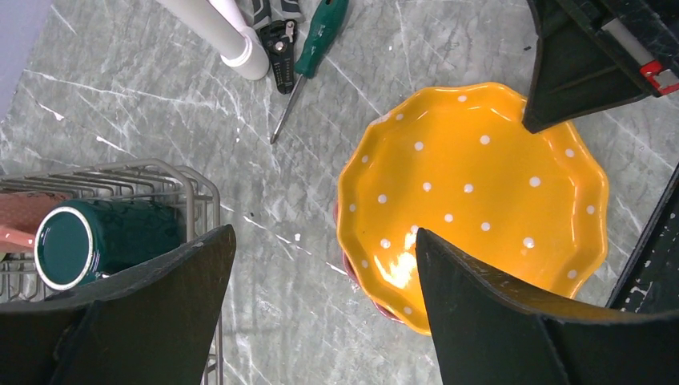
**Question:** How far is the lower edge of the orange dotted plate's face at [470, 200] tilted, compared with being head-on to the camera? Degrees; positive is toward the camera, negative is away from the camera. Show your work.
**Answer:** Normal (right, down, forward): [-0.28, -0.02, -0.96]
Result: 0

